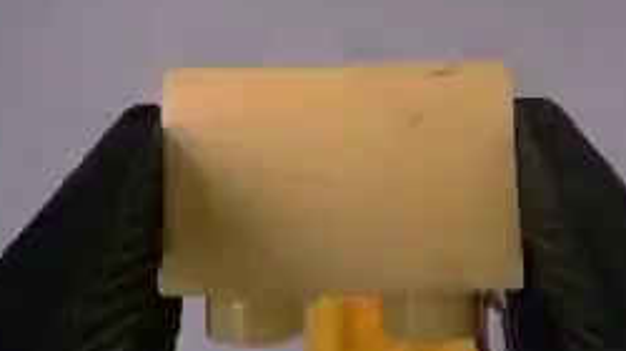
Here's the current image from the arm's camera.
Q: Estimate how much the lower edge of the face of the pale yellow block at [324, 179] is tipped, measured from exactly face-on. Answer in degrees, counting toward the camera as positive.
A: -4
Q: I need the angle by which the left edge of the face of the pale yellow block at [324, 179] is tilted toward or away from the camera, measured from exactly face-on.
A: Away by 3 degrees
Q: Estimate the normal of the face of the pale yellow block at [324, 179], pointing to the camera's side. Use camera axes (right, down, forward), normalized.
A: x=-0.06, y=0.06, z=-1.00
